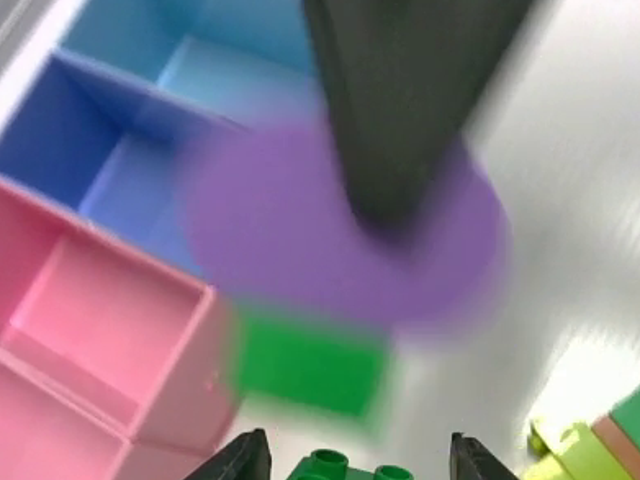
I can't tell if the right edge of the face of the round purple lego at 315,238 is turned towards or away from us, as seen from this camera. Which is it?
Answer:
Towards us.
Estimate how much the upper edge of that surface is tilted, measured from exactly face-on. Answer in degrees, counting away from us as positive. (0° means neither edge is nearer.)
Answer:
5
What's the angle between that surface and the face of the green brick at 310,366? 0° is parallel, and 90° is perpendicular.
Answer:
3°.
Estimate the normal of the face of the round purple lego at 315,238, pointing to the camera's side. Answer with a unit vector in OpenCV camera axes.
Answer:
[-0.21, -0.09, -0.97]
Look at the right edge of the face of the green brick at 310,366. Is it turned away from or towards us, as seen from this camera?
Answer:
Towards us.
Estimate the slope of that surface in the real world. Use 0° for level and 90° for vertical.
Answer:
24°.
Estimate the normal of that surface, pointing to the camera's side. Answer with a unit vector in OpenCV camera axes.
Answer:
[-0.19, -0.05, -0.98]
